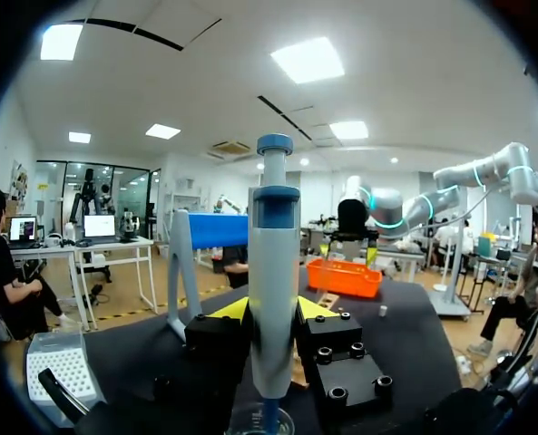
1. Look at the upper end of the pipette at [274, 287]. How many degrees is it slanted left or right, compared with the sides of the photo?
0°.
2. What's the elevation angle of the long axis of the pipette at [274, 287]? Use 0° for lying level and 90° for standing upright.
85°.
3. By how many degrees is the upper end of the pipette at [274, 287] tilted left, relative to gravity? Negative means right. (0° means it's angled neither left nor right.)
3
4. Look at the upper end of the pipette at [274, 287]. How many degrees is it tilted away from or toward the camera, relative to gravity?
4° away from the camera.
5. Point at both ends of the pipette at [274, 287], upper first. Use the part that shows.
[274, 134] and [272, 434]
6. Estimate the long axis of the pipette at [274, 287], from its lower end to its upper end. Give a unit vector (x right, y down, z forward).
(0.00, -1.00, 0.06)
